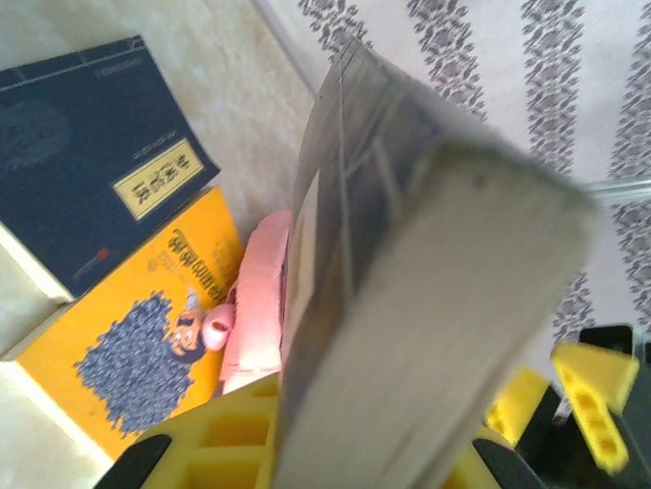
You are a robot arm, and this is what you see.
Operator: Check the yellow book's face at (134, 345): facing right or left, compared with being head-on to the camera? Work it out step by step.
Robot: Normal (right, down, forward): (0.90, -0.08, -0.43)
Result: Right.
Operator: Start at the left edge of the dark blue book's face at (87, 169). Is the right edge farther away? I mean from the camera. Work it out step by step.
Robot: Normal (right, down, forward): (0.87, -0.18, -0.46)
Result: Yep.
